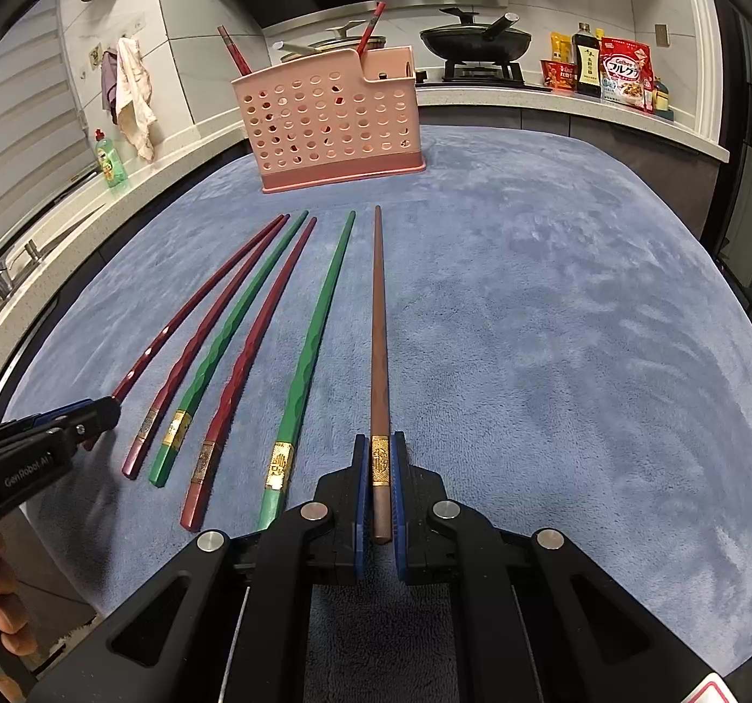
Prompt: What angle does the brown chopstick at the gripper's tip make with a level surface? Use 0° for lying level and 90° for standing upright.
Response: 2°

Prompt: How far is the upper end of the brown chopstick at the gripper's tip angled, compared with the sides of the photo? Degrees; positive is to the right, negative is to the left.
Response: -1

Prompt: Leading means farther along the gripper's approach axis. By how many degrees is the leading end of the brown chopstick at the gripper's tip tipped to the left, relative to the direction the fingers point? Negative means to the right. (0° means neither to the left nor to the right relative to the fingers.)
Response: 1

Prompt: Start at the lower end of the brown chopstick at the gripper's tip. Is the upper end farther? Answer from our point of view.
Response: yes

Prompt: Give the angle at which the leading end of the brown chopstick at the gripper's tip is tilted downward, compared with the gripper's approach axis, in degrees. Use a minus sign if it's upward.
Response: -34

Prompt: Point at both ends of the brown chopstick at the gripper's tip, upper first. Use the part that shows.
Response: (x=377, y=206) and (x=382, y=543)

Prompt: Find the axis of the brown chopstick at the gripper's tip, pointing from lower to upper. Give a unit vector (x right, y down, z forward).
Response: [0.00, -0.73, 0.68]

